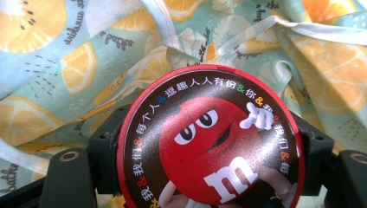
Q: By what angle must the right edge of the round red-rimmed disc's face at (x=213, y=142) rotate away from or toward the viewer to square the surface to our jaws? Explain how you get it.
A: Normal (right, down, forward): x=0.01, y=-0.12, z=-0.99
Line between the fingertips: x=1.00, y=0.00, z=0.00
Result: Turn it toward the viewer by 1°
